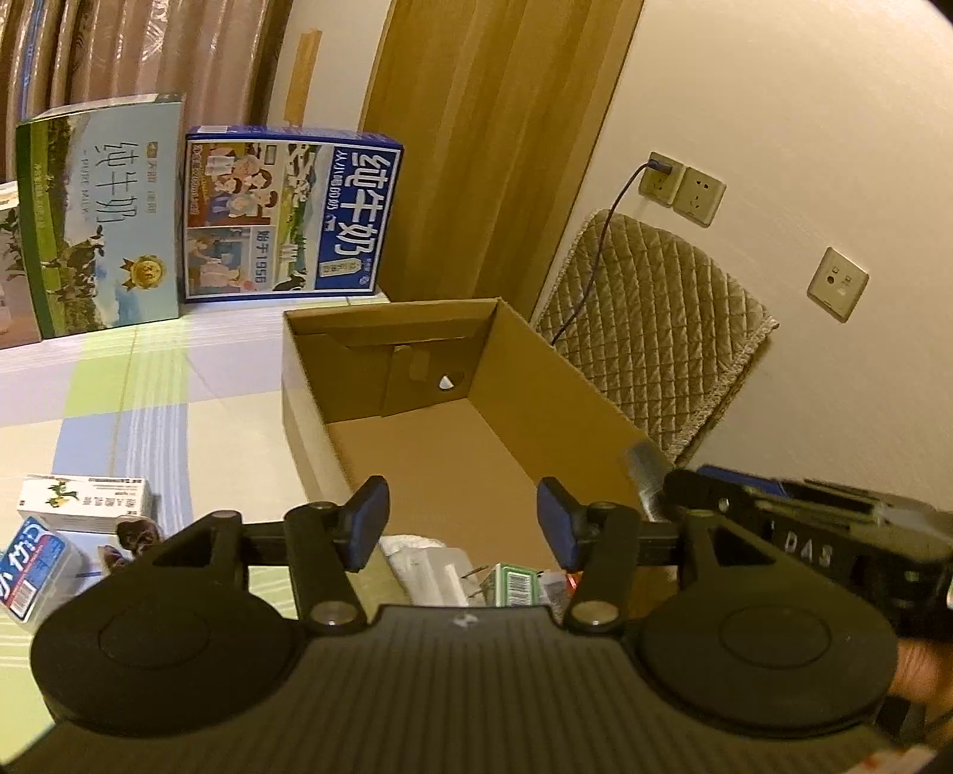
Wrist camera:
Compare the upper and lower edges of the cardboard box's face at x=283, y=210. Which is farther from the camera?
Lower
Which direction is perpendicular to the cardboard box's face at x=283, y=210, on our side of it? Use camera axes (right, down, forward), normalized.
(0.46, 0.62, -0.64)
